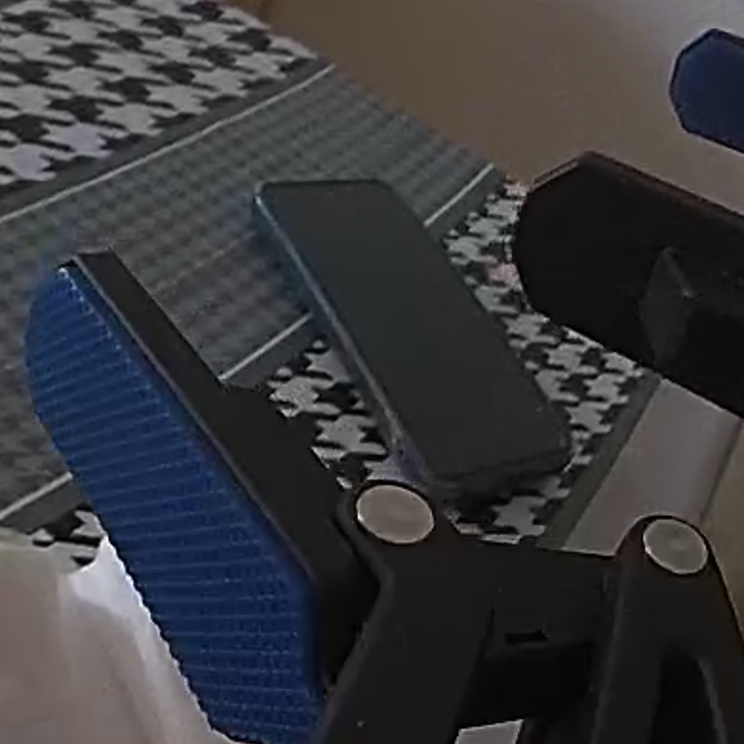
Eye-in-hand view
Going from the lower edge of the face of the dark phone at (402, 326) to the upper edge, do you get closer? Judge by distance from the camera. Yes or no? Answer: no
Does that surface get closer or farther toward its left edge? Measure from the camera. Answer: closer
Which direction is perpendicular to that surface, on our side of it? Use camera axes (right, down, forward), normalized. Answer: [0.42, -0.70, -0.58]
